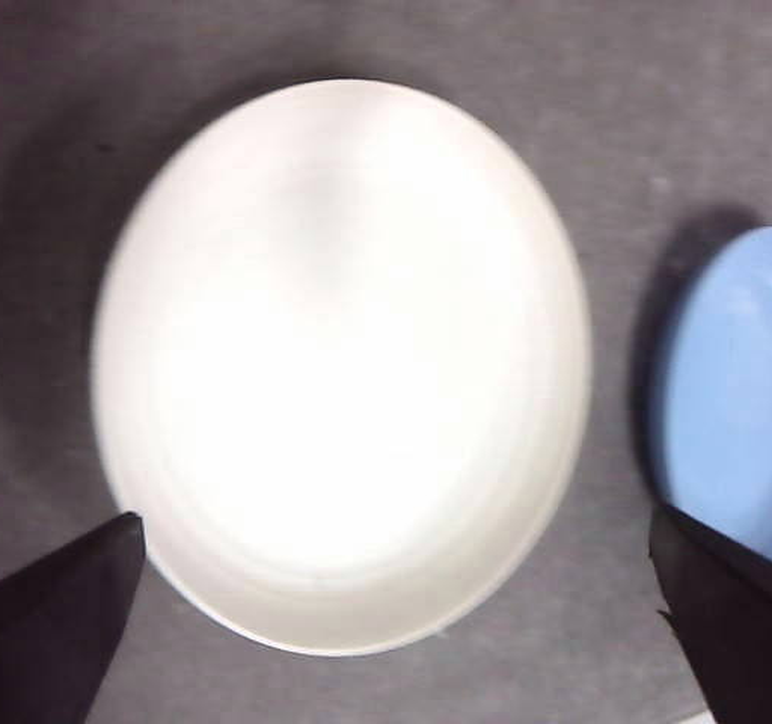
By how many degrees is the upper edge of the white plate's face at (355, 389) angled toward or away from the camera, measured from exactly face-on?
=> Toward the camera by 7 deg
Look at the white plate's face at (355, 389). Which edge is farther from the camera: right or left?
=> The right edge
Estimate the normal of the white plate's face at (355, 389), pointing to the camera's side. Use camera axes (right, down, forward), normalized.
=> [0.54, 0.07, -0.84]
